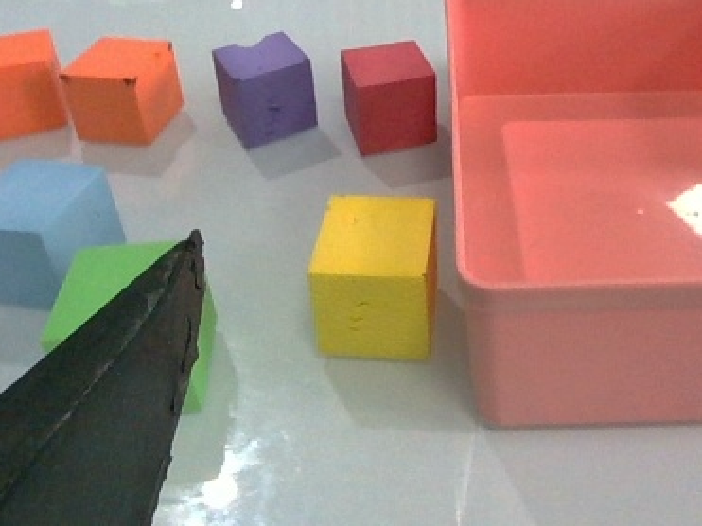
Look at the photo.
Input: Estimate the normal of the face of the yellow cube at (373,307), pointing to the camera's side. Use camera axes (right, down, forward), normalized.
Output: [-0.16, 0.70, -0.70]
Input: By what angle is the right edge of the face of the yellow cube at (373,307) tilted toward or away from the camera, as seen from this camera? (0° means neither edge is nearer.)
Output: 11 degrees toward the camera
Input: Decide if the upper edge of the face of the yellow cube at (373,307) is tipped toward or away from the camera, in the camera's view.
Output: Toward the camera
